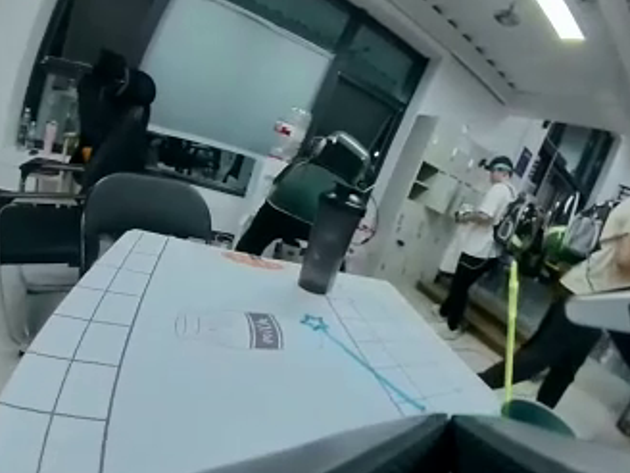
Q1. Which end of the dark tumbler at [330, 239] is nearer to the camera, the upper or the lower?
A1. Upper

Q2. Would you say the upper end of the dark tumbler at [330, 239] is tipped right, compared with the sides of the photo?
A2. Yes

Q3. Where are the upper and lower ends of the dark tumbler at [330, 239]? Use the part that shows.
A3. [349, 187] and [312, 292]

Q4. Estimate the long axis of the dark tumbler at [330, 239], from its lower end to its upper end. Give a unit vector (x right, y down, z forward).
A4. [0.31, -0.91, -0.28]

